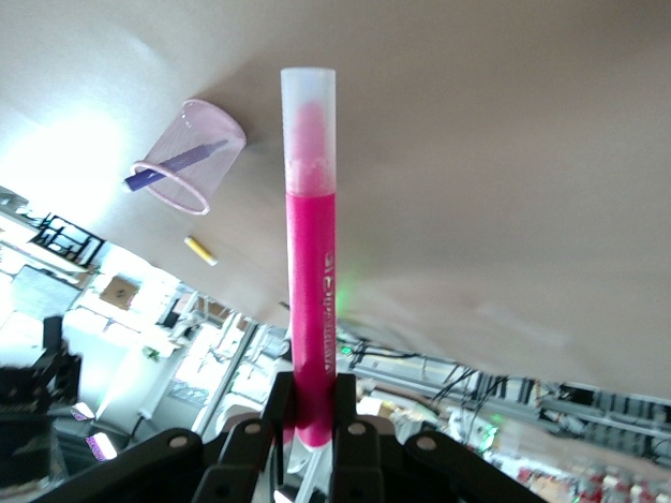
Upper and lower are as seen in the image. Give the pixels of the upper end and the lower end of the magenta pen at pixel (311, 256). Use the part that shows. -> (304, 68) and (318, 447)
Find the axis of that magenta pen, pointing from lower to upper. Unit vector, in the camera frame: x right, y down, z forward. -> x=-0.02, y=-0.95, z=-0.32
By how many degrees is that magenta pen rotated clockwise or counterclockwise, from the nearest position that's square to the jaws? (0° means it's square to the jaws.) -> 0 degrees
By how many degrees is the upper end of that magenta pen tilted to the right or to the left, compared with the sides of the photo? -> 2 degrees left
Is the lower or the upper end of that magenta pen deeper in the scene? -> lower
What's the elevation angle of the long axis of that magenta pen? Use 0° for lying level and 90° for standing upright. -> 43 degrees
